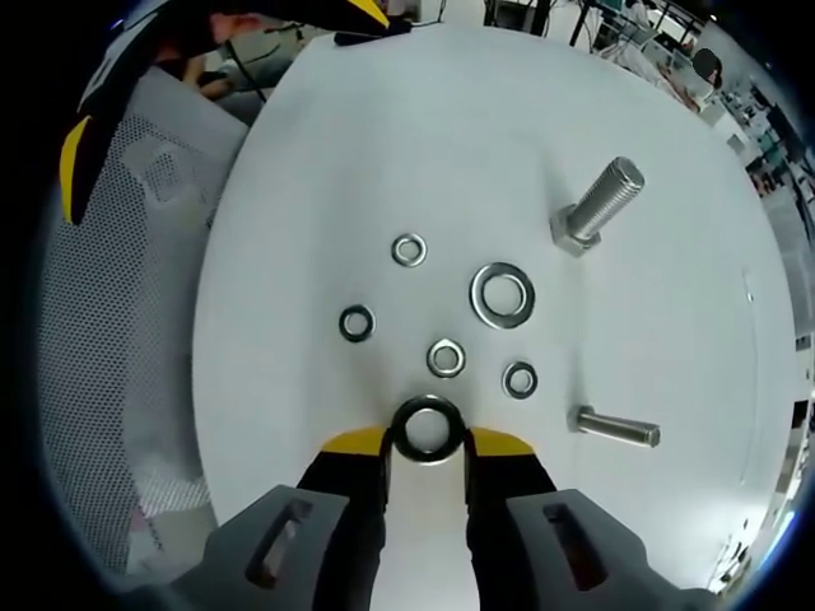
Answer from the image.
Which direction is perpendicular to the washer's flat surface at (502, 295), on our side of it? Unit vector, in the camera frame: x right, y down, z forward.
[-0.05, -0.24, -0.97]

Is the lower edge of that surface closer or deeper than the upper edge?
Closer

